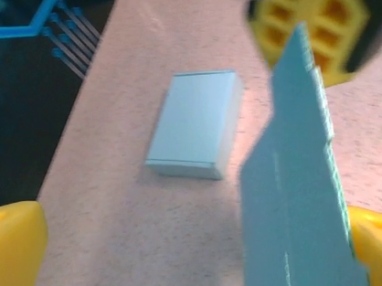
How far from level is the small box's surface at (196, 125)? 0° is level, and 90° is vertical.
1 degree

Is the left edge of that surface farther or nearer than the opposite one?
farther

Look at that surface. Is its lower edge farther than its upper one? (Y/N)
N

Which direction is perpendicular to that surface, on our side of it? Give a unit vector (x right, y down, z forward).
(-0.40, -0.44, -0.80)

